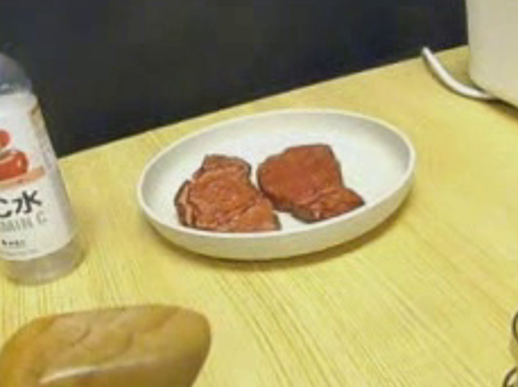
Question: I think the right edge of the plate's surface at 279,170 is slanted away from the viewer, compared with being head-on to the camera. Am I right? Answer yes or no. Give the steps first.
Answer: Normal (right, down, forward): [-0.14, -0.84, -0.53]
Result: No.

